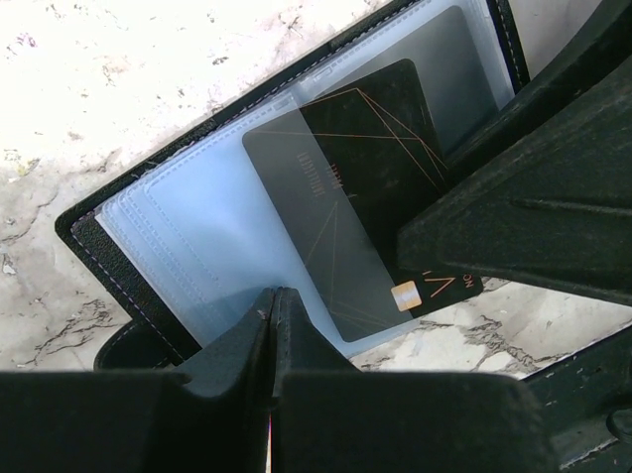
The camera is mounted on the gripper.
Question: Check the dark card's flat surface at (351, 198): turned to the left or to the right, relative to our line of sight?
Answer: right

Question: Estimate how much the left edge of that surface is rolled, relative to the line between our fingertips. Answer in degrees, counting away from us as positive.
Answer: -3

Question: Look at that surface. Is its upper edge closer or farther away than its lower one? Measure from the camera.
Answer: closer

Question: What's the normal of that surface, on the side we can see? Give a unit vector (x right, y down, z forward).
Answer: (0.11, 0.33, -0.94)

